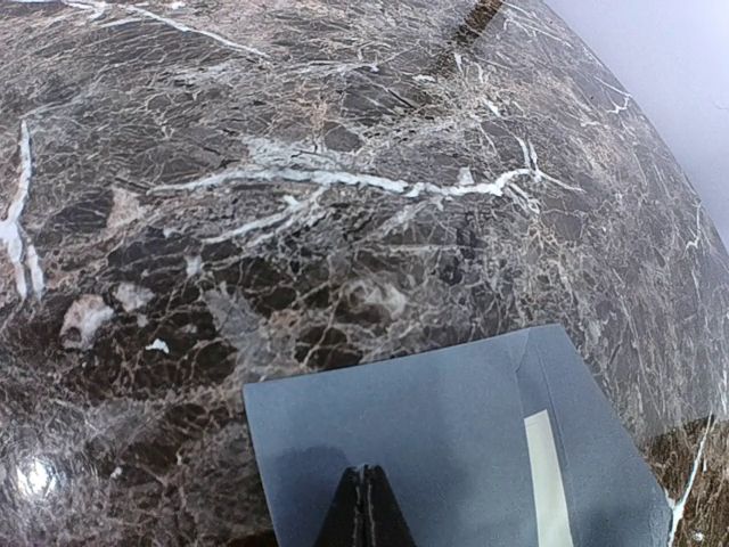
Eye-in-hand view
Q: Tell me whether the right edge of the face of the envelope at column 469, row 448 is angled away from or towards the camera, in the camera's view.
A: away from the camera
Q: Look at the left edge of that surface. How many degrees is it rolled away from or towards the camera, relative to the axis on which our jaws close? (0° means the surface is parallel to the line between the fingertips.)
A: 22 degrees towards the camera
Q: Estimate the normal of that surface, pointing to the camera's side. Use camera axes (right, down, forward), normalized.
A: [0.38, -0.41, -0.83]
